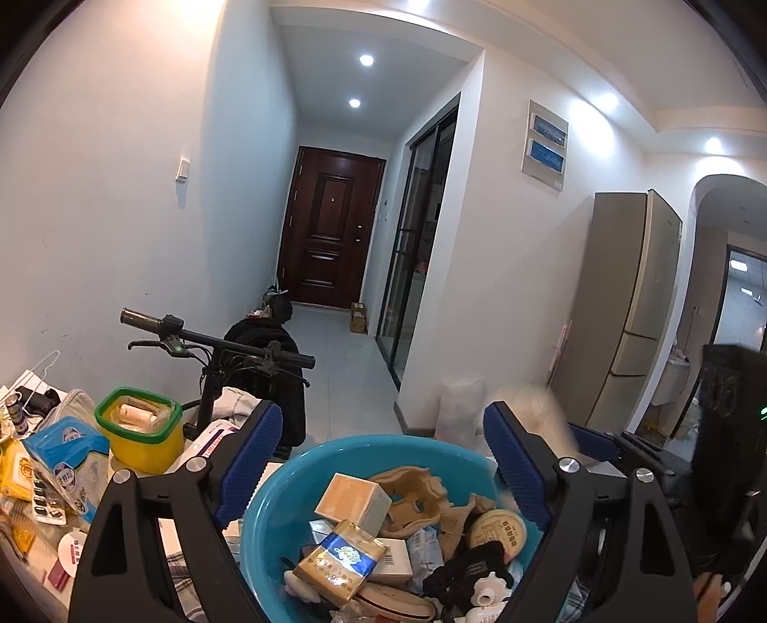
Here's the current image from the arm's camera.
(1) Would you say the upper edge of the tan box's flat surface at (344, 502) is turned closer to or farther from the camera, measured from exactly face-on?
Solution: farther from the camera
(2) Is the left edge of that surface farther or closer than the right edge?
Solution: farther
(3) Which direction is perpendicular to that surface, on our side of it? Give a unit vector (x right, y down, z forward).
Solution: [-0.28, -0.83, -0.49]
